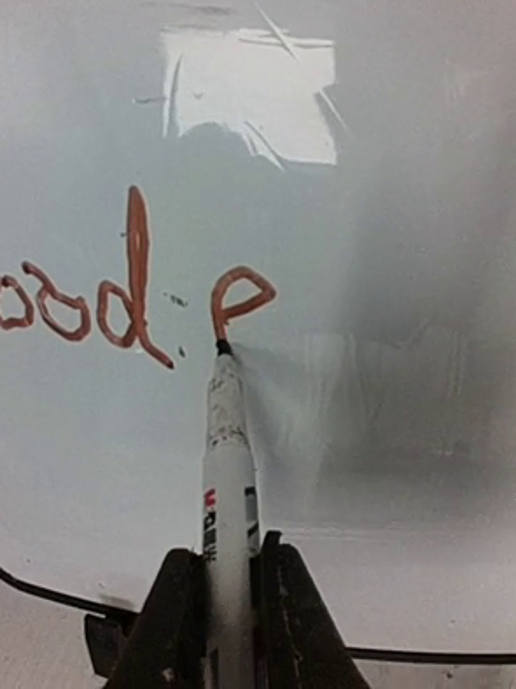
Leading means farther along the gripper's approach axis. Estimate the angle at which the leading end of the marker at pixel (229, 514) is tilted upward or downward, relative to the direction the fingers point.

3° downward.

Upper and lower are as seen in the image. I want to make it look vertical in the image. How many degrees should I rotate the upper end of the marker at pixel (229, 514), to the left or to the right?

Turn it 1° to the right.

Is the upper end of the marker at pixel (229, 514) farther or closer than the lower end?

Farther.

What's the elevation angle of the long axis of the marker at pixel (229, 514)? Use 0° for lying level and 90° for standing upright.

28°.

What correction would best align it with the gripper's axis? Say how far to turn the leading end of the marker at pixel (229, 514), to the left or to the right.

Turn it 1° to the right.

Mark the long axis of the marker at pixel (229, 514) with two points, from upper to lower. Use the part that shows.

(225, 340) and (232, 688)

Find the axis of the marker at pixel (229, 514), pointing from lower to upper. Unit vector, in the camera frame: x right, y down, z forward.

[-0.06, -0.50, 0.87]

